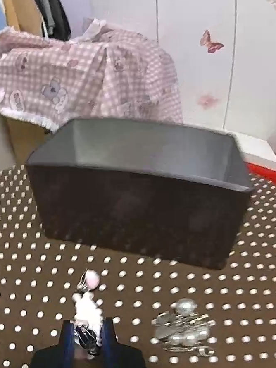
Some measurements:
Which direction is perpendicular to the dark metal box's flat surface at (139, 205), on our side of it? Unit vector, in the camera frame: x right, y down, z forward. x=-0.18, y=0.52, z=-0.84
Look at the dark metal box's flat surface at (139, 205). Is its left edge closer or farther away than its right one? Farther away.
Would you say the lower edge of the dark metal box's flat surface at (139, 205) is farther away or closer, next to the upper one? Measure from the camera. Farther away.
